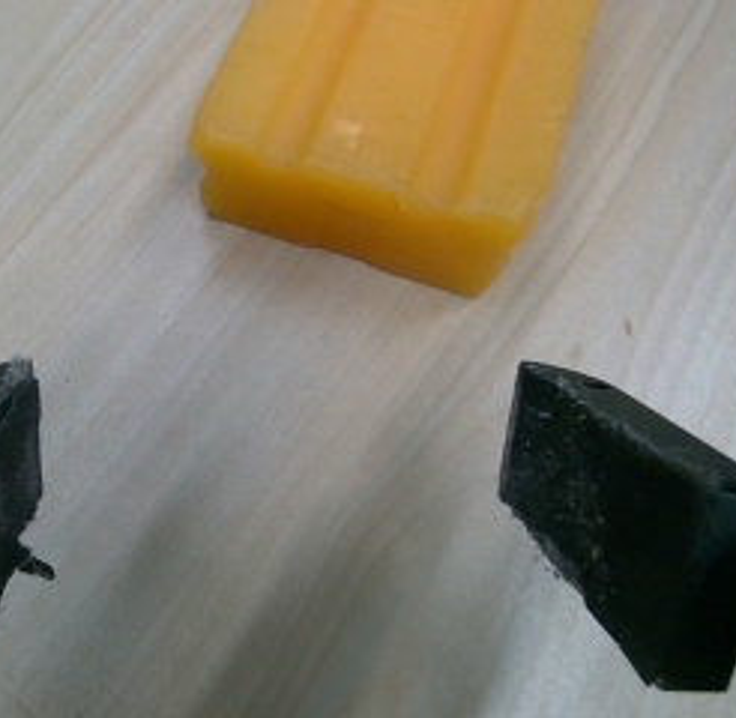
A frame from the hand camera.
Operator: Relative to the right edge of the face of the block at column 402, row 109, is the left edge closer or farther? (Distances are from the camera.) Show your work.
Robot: Normal (right, down, forward): (0.14, -0.32, -0.94)
Result: Closer
